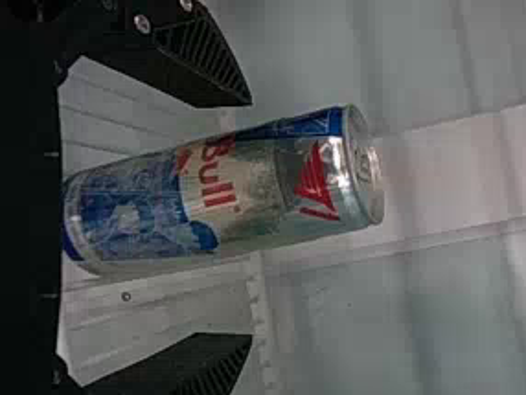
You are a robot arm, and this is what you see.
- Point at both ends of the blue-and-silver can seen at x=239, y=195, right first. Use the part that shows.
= x=379, y=167 and x=59, y=231
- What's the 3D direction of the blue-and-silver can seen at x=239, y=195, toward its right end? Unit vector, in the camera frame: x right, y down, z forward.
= (0.88, -0.19, -0.43)
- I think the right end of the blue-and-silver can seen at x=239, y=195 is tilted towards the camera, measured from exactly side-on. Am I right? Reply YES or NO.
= YES
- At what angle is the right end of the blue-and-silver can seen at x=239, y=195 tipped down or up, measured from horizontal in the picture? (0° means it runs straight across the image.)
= up by 11 degrees
